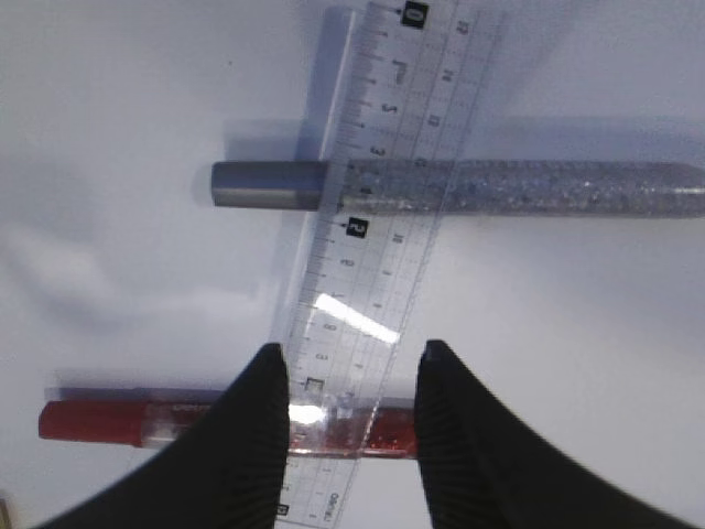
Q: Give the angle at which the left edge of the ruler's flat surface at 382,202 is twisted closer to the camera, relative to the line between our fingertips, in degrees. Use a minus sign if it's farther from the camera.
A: -4
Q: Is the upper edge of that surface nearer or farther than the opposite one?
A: Nearer
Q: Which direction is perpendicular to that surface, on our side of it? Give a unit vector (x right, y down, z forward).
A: [-0.04, 0.42, -0.91]
